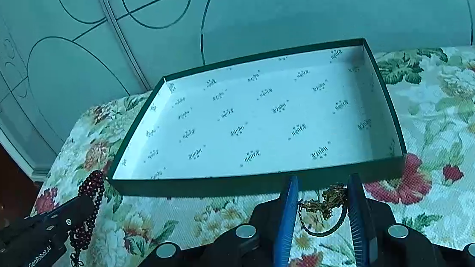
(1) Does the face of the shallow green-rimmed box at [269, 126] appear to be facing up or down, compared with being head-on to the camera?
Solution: Up
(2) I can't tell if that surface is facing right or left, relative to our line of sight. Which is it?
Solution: Left
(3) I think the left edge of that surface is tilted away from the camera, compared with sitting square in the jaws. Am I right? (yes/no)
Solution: Yes
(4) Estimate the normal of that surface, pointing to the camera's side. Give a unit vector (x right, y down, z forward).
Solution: (-0.36, -0.67, -0.65)
